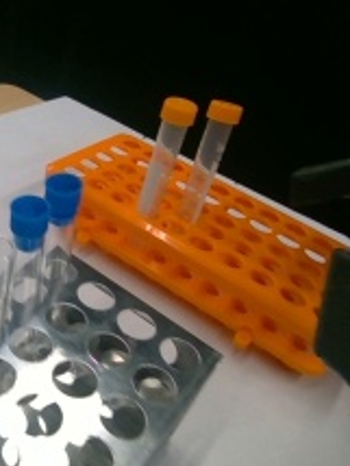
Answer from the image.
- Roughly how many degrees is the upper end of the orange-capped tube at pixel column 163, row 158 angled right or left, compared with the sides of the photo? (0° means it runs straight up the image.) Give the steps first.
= Ends: upper column 184, row 98; lower column 143, row 215
Result: right by 19°
